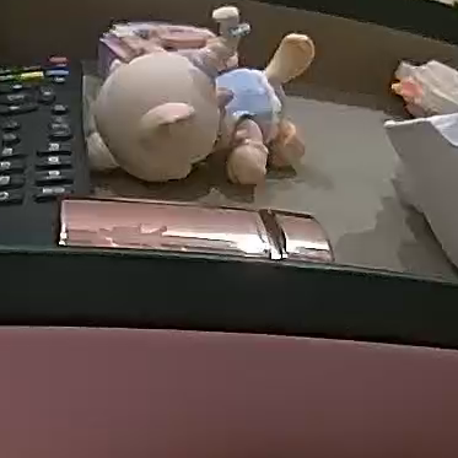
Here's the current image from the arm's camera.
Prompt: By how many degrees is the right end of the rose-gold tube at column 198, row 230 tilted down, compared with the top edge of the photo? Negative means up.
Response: 4

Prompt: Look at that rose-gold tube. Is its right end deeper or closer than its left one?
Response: deeper

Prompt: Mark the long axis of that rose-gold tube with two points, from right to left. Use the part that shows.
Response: column 334, row 243 and column 61, row 223

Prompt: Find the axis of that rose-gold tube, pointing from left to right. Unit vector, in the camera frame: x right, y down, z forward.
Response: [0.97, 0.07, 0.22]

